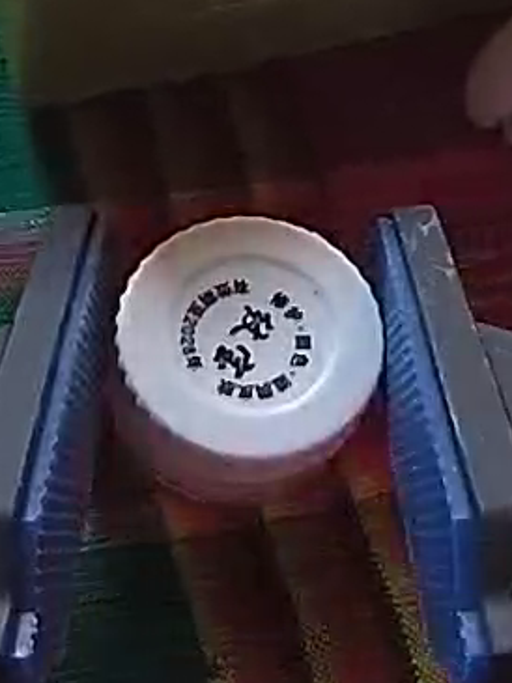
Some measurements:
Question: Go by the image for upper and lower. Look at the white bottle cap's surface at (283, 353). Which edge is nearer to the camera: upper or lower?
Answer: lower

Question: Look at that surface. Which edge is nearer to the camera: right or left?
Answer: left

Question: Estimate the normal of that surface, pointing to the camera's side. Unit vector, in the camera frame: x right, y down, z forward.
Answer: x=0.12, y=-0.30, z=-0.95

